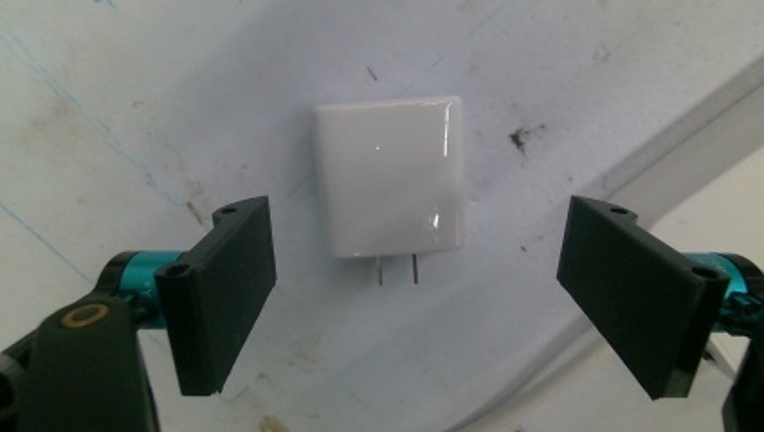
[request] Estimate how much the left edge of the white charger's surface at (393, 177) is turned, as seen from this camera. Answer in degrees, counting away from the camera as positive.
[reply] -1
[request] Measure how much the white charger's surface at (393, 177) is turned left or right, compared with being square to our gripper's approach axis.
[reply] 0°
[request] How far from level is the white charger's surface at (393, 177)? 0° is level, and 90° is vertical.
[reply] 1°
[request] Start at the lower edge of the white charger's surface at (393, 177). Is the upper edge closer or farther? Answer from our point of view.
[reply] Closer
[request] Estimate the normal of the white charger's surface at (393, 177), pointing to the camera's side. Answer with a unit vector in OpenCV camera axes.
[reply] [-0.01, 0.26, -0.97]
